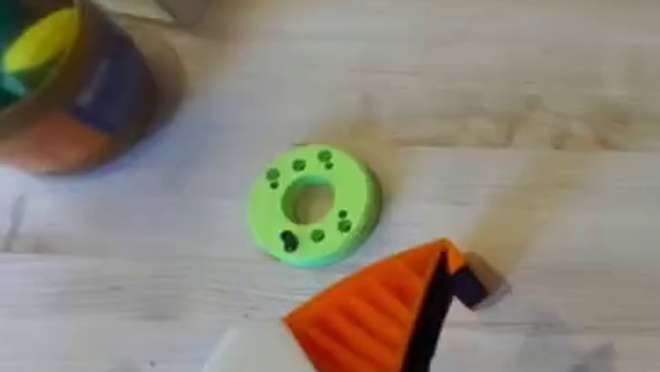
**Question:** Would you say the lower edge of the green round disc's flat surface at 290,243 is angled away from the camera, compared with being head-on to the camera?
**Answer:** No.

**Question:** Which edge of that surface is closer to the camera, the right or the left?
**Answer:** Right.

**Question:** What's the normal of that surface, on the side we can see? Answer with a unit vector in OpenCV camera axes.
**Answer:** x=-0.37, y=-0.37, z=-0.85

